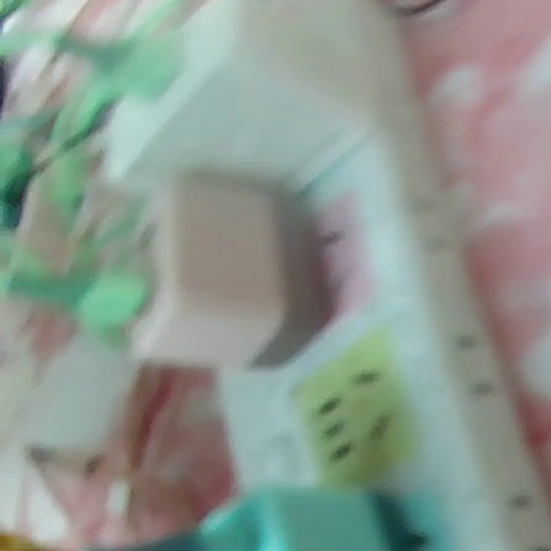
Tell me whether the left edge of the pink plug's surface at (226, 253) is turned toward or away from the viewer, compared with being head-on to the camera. toward
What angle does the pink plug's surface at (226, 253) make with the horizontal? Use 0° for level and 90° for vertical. 78 deg
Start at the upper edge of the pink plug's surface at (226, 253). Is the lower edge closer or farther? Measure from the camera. closer
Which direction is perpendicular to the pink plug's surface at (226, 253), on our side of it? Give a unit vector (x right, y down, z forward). (0.47, -0.57, -0.68)
